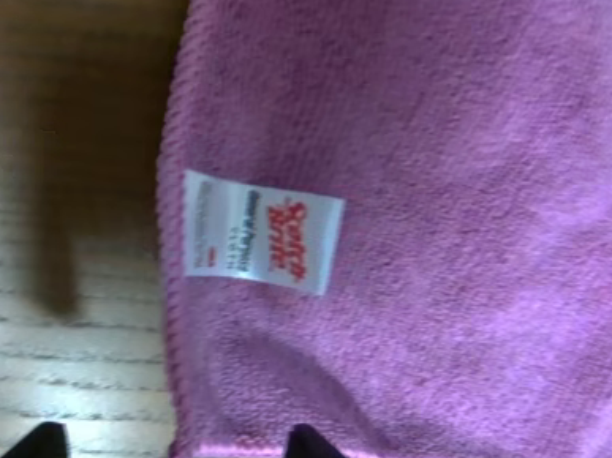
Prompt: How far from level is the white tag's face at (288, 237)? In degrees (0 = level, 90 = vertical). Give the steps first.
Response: Normal (right, down, forward): (0.29, 0.18, -0.94)
Up: (0.38, 0.26, -0.89)
Result: 8°

